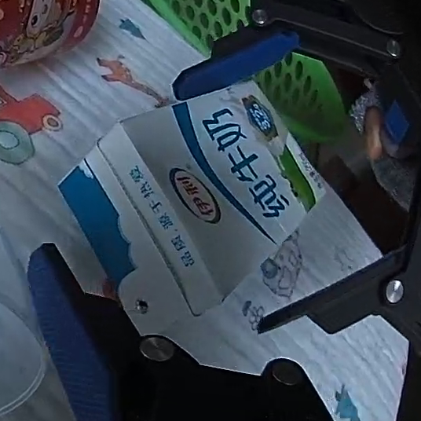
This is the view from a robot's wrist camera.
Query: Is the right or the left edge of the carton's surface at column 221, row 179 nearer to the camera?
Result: left
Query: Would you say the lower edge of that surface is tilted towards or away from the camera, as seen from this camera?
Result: towards
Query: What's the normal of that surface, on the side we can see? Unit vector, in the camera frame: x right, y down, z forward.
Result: x=0.66, y=-0.47, z=-0.58
